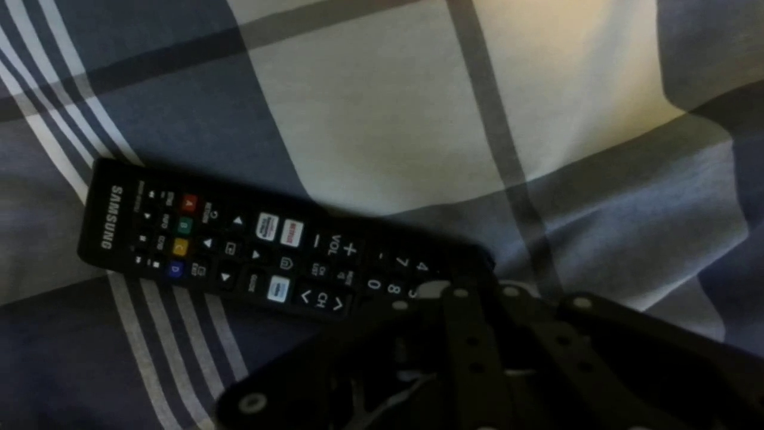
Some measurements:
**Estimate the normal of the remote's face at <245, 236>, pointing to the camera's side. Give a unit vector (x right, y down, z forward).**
x=0.02, y=0.11, z=-0.99

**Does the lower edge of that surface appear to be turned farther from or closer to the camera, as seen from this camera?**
farther

